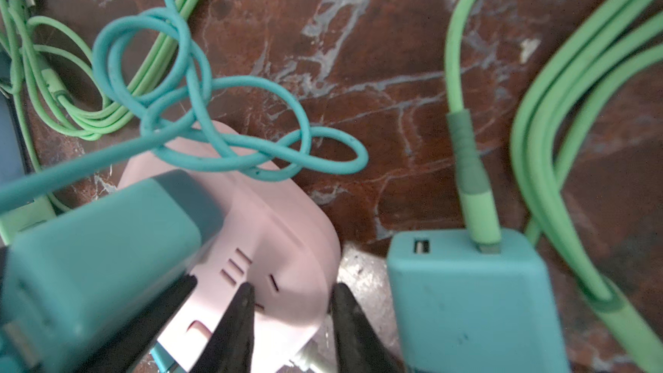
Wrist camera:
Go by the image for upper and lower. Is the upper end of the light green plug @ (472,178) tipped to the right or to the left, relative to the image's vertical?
Left.
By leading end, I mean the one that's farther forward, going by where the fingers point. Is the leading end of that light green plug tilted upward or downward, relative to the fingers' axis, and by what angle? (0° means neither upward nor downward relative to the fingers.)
Up by 53°.
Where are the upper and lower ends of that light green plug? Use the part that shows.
(457,111) and (487,252)
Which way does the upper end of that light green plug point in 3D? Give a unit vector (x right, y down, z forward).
[-0.12, -0.99, 0.02]
